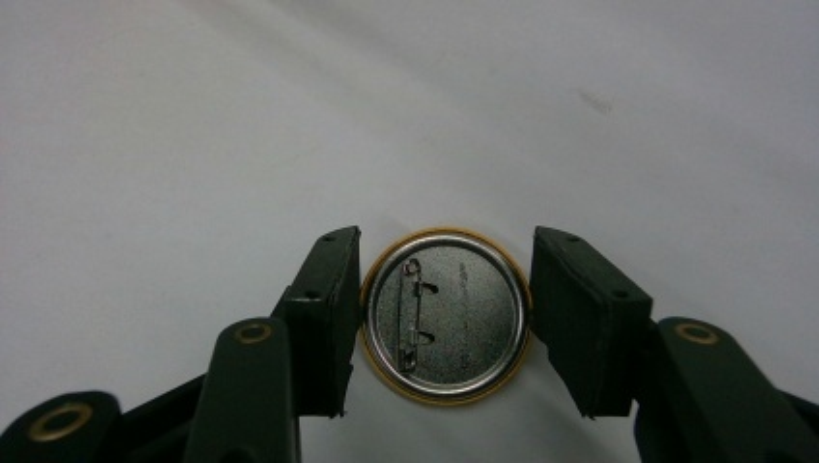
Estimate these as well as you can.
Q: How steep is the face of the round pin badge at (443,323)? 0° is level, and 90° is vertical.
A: 8°
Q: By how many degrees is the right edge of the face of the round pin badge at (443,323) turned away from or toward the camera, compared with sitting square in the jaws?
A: Toward the camera by 2°
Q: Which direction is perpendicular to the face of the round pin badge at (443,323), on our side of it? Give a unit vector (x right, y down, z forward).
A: x=-0.03, y=-0.24, z=-0.97
